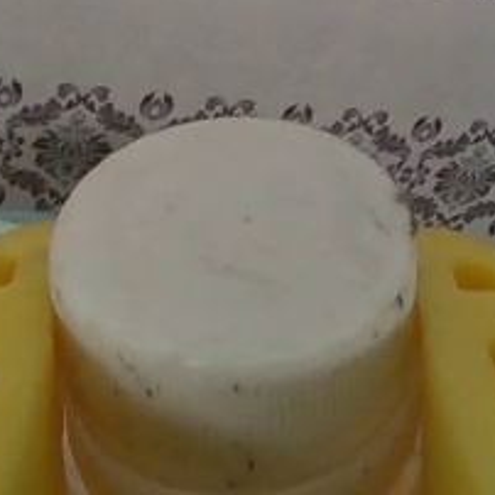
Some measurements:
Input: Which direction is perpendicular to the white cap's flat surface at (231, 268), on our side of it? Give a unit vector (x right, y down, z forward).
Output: [-0.01, -0.67, -0.74]
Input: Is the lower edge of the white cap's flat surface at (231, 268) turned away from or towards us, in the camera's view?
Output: Towards
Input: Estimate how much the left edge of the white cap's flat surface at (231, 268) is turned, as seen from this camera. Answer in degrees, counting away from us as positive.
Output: 2
